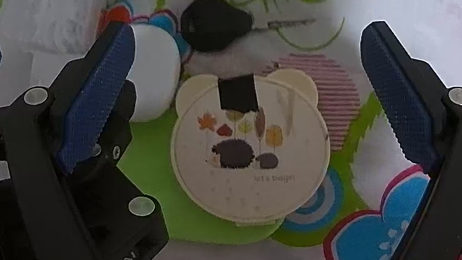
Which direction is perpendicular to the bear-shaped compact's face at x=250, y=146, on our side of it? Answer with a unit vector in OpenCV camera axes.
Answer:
x=-0.10, y=-0.07, z=-0.99
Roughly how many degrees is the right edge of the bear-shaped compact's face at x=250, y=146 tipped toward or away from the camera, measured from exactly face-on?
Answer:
toward the camera by 3 deg
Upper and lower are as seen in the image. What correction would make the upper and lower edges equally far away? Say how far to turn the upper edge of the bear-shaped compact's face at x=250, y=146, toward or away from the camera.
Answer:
turn it toward the camera by 1 deg
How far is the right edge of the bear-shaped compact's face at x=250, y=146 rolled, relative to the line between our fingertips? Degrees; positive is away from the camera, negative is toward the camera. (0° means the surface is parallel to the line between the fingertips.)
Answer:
-4
